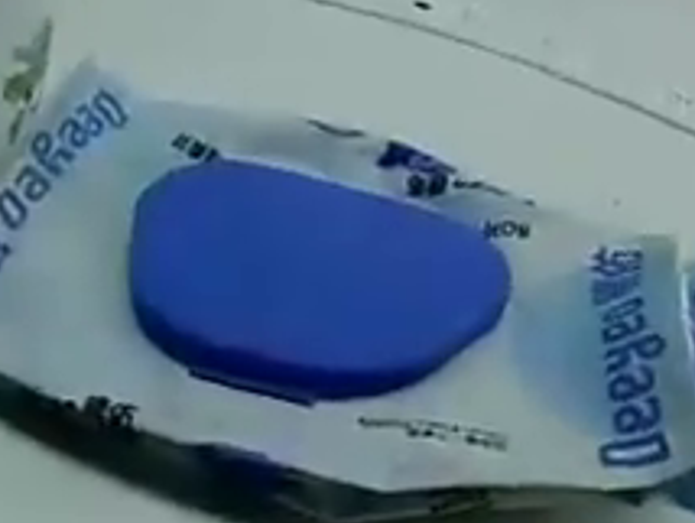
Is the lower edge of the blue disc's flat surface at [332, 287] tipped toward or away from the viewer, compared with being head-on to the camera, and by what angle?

48 degrees toward

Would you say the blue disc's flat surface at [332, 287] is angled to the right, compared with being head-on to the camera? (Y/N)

Y

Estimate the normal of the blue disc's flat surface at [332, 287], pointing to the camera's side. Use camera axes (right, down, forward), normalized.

(0.19, -0.76, -0.63)

